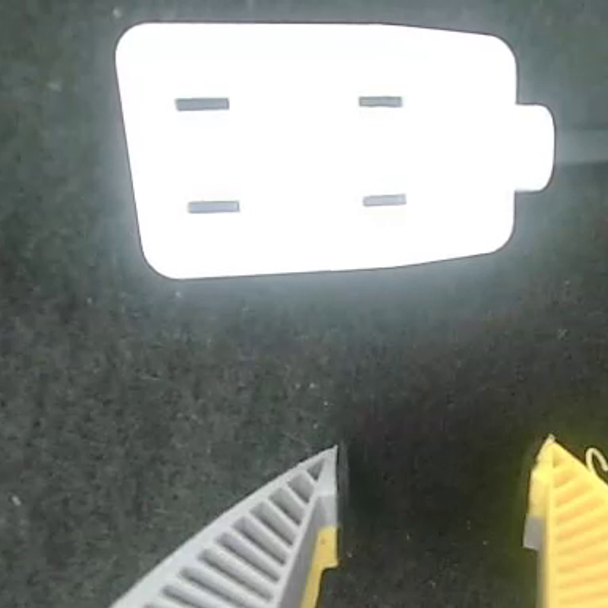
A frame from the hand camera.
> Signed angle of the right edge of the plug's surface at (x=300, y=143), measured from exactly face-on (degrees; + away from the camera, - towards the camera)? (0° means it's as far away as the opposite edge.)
2
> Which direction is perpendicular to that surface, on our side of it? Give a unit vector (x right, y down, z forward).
x=0.04, y=0.21, z=-0.98
